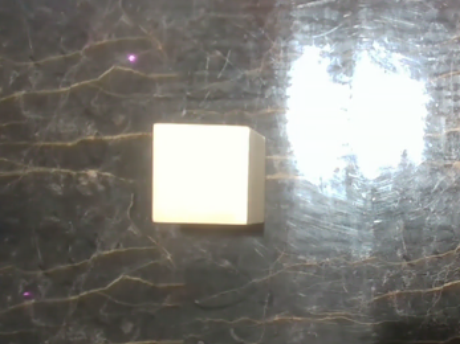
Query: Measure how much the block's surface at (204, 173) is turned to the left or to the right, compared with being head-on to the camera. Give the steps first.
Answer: Normal (right, down, forward): x=-0.25, y=-0.08, z=-0.97
Result: 17 degrees left
